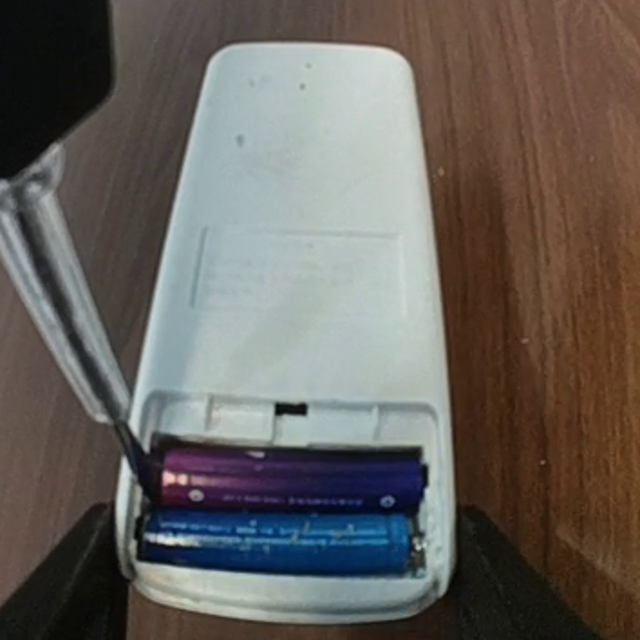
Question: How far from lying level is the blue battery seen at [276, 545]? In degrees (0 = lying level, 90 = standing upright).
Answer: 38 degrees

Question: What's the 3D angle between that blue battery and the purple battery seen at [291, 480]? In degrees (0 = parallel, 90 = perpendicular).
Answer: 3 degrees

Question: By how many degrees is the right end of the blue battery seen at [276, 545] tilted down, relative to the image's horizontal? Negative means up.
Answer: 1

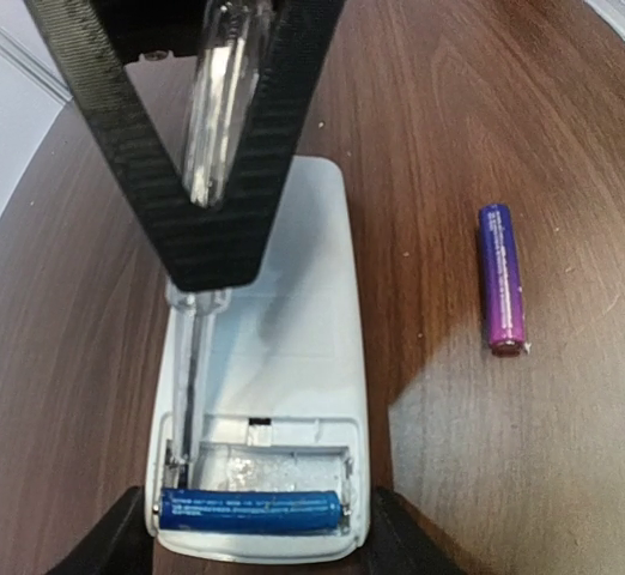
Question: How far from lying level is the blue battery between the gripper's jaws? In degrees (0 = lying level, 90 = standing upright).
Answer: 40 degrees

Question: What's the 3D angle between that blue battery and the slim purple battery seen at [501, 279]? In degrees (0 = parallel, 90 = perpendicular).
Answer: 81 degrees

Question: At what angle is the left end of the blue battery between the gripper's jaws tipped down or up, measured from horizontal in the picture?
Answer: 1 degree up

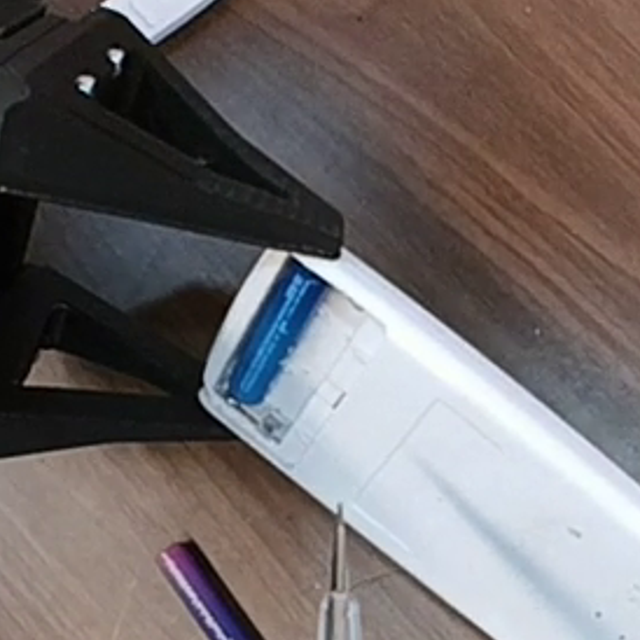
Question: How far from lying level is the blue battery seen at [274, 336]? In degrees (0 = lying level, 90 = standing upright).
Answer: 38 degrees

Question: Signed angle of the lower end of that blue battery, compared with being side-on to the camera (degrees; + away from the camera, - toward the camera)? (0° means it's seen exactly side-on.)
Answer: 32

